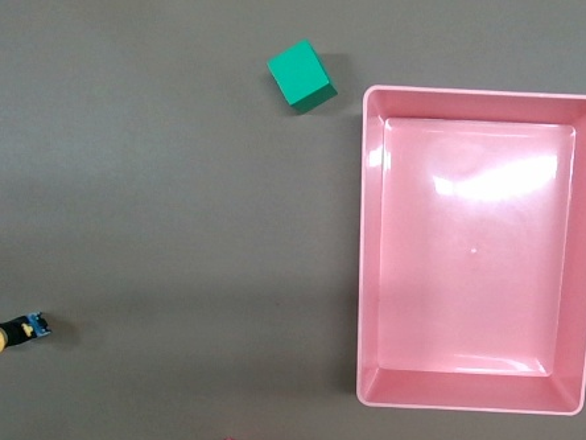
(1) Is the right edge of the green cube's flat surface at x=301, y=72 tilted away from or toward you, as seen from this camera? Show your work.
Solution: Normal (right, down, forward): (-0.26, 0.03, -0.97)
Result: Toward.
